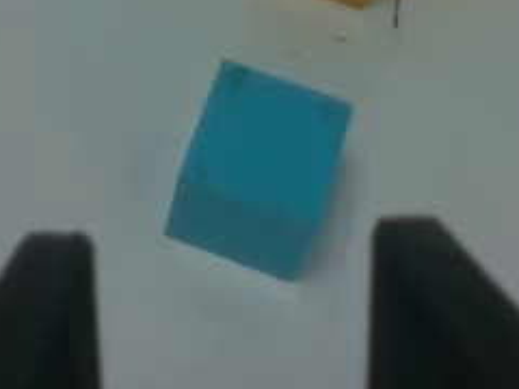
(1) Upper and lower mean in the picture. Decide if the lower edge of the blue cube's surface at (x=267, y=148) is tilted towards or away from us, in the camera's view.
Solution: towards us
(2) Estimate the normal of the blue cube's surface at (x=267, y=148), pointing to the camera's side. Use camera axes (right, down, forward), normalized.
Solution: x=0.17, y=-0.45, z=-0.88
